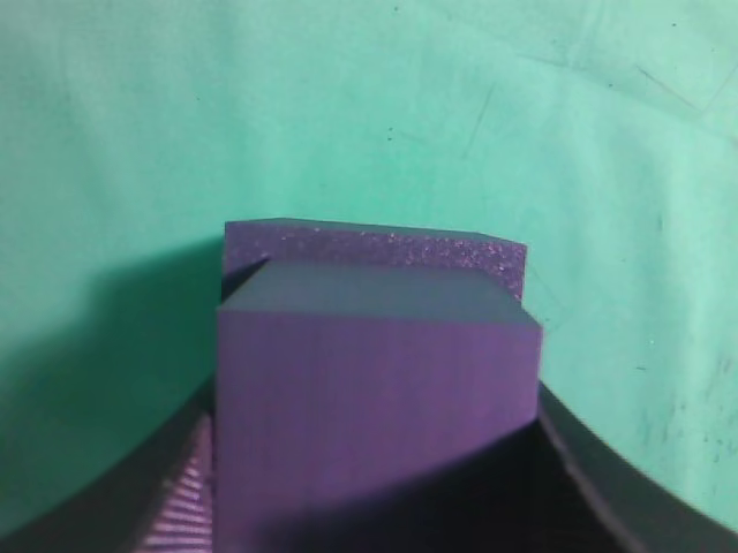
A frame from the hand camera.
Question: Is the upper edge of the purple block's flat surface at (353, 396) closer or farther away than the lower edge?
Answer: Closer

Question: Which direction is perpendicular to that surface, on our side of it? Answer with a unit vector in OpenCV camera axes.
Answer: [0.02, 0.21, -0.98]

